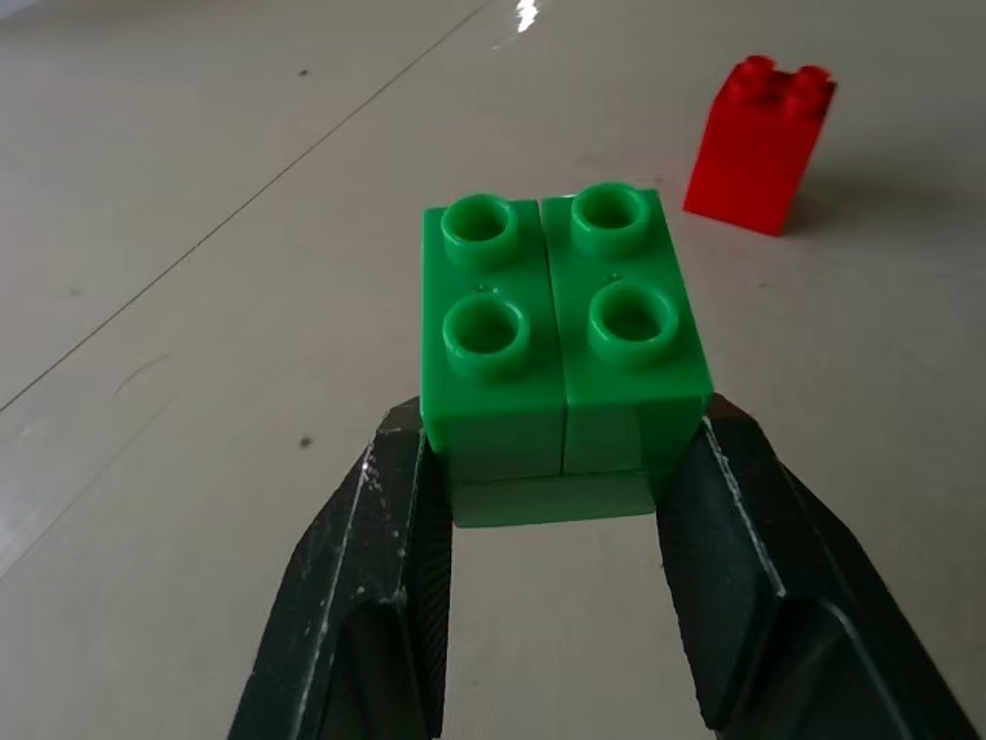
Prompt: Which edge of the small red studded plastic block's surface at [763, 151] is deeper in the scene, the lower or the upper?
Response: Lower.

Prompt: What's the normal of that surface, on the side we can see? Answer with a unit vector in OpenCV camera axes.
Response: (-0.34, 0.63, -0.69)

